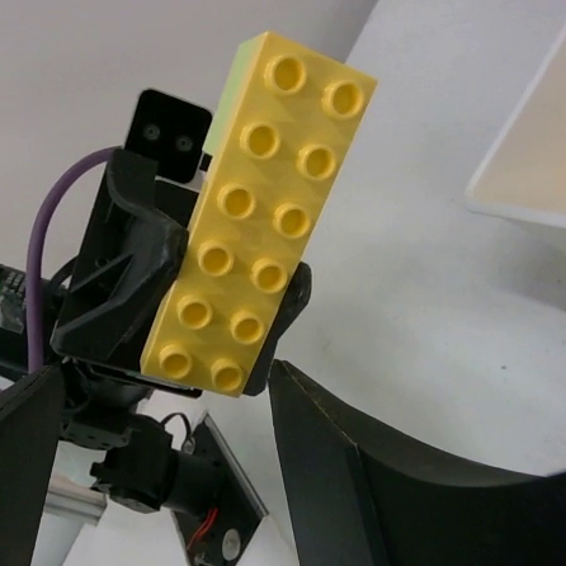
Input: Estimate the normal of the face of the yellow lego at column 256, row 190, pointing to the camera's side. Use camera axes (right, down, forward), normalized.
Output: (0.24, 0.28, -0.93)
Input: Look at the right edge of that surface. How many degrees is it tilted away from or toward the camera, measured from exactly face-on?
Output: Away from the camera by 12 degrees.
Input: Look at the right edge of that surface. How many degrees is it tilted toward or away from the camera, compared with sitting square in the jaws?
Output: Away from the camera by 4 degrees.
